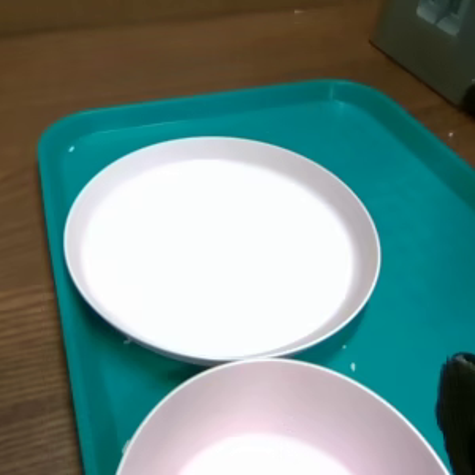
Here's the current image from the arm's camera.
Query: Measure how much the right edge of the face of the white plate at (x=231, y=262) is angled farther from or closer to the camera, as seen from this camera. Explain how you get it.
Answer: Normal (right, down, forward): [0.09, -0.69, -0.72]
Result: 6 degrees farther
